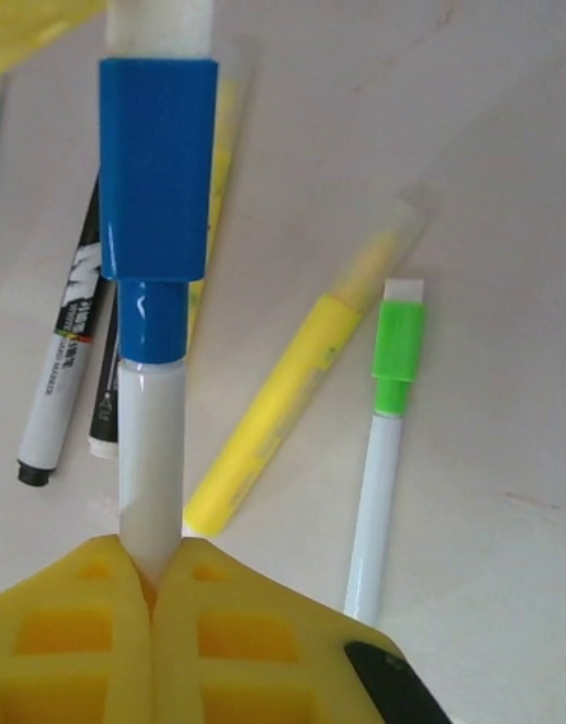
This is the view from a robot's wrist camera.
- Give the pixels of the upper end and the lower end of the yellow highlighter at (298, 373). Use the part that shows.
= (410, 204) and (193, 529)
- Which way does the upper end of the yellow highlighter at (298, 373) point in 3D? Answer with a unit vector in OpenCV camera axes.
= x=0.54, y=-0.84, z=-0.08
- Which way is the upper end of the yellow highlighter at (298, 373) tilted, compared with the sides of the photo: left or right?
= right
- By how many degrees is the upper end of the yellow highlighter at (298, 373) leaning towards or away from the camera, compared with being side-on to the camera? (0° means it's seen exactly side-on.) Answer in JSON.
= {"direction": "towards", "degrees": 5}
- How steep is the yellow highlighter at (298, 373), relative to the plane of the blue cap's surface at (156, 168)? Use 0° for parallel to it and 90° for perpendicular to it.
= 7 degrees
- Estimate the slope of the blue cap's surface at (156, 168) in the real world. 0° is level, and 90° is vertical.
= 35 degrees
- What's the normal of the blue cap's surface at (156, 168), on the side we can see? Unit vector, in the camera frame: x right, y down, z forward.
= x=0.21, y=0.36, z=-0.91
